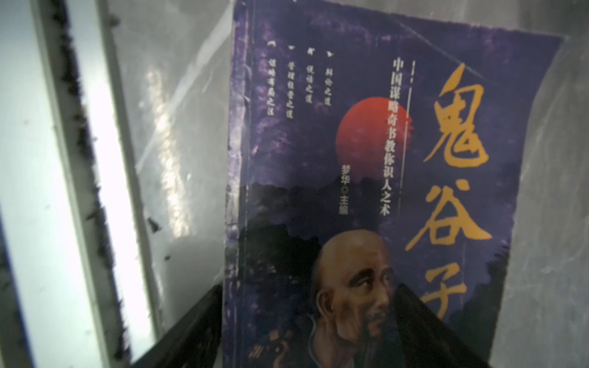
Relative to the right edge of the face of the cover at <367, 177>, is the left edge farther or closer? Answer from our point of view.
Closer.

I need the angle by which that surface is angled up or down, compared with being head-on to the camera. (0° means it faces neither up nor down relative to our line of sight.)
Down by 6 deg.

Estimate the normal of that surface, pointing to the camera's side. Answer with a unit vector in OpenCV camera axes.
x=0.17, y=0.12, z=-0.98

